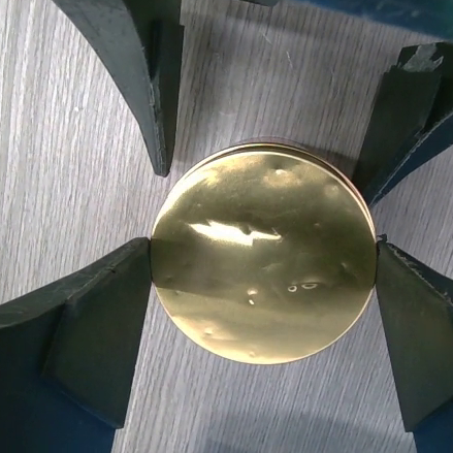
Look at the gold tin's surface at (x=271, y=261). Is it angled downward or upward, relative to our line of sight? down
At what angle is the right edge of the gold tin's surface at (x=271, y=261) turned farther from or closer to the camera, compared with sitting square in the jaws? 0 degrees
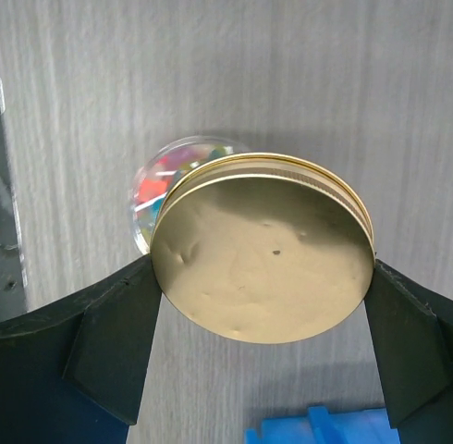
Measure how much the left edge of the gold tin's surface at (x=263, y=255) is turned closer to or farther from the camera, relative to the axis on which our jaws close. 2 degrees farther
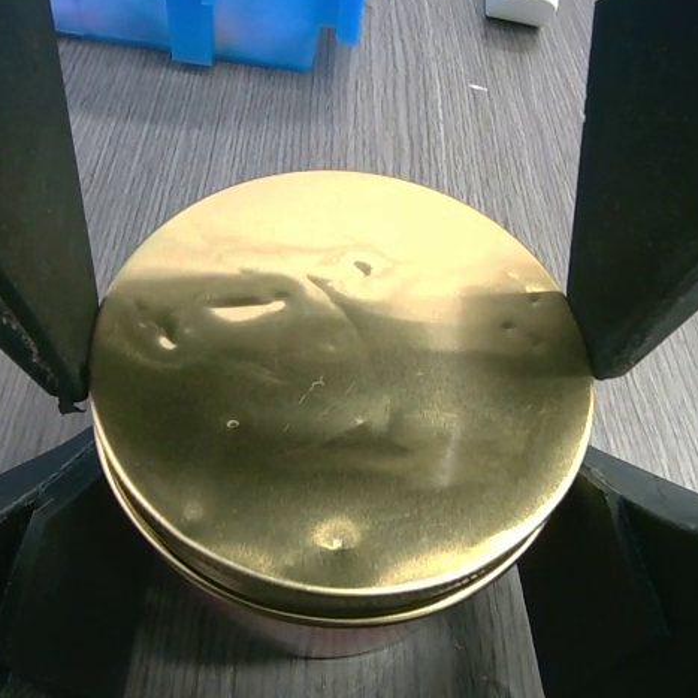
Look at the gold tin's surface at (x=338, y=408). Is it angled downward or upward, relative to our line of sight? up
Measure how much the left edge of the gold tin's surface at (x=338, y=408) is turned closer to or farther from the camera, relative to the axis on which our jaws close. 3 degrees closer
